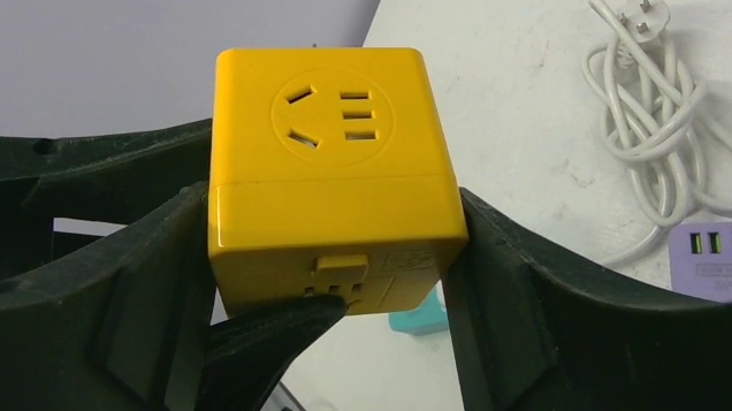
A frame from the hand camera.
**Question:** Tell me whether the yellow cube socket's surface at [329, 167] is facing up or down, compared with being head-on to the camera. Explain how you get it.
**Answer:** Normal (right, down, forward): [0.12, -0.42, -0.90]
Result: up

